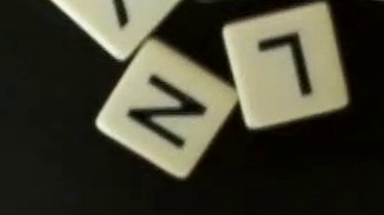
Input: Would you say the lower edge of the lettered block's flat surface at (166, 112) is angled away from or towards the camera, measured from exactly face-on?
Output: away
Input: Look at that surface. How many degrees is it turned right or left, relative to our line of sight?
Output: left by 1 deg
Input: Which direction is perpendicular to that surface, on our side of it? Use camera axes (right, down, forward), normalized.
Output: (0.00, 0.23, -0.97)
